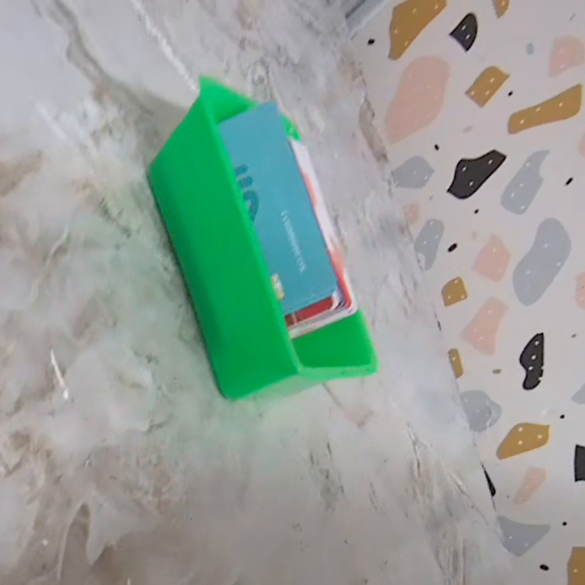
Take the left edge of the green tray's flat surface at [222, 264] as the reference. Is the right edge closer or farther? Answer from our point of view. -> Closer
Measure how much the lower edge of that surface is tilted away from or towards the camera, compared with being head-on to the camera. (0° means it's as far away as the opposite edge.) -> Away by 3 degrees
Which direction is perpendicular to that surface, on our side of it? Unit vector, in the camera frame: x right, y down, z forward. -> [-0.62, 0.05, -0.78]
